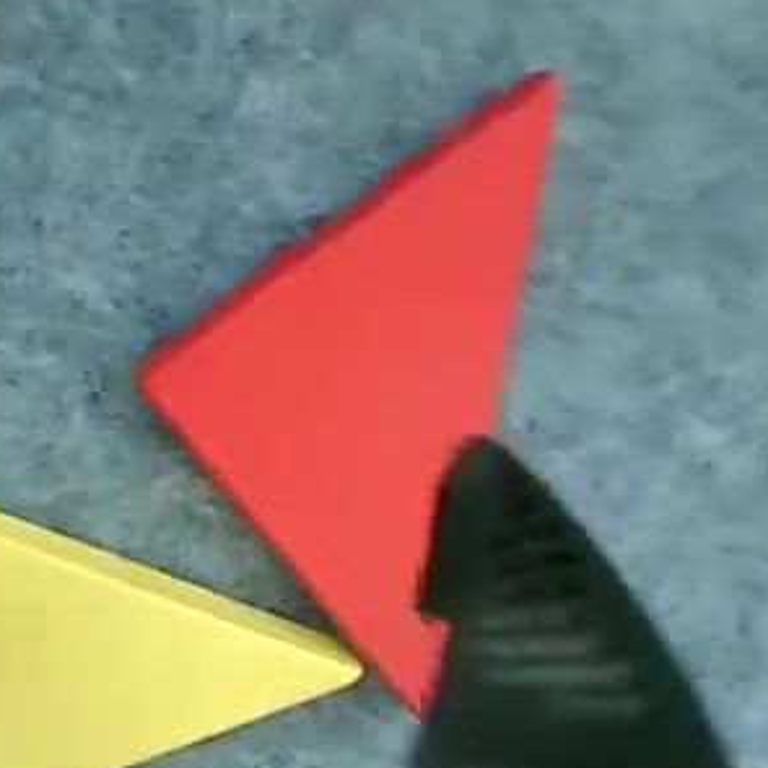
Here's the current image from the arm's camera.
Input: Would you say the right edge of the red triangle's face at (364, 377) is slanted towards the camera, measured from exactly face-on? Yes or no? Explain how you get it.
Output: Normal (right, down, forward): (0.29, 0.32, -0.90)
Result: no
